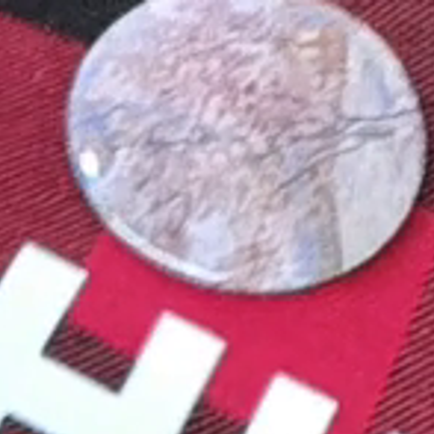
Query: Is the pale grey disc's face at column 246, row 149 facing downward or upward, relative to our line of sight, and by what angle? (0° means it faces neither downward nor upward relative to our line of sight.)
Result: upward by 25°
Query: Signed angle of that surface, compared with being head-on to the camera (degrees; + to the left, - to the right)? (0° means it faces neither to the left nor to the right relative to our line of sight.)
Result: -4
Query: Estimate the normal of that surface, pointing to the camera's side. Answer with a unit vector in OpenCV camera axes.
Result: x=0.03, y=-0.36, z=-0.93
